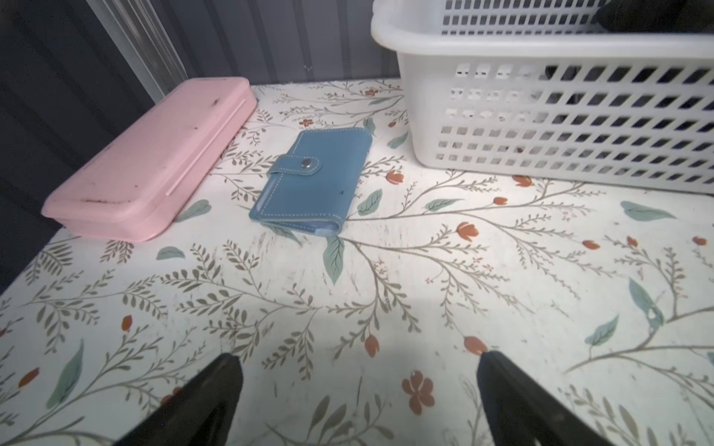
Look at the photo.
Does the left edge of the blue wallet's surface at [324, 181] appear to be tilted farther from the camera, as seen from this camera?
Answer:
Yes
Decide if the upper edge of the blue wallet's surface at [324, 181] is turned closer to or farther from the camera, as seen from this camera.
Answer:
Farther from the camera
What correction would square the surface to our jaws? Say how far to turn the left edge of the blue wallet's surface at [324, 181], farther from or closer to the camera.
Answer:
Turn it closer to the camera by 9°
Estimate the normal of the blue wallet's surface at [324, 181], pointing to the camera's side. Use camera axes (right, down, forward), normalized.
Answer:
(-0.15, -0.63, -0.76)
